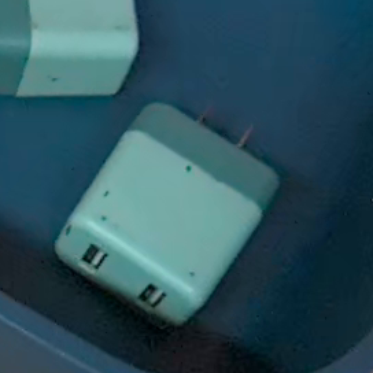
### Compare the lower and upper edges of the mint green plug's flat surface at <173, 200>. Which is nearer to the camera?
The lower edge.

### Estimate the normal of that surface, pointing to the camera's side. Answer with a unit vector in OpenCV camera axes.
(0.32, -0.46, -0.83)

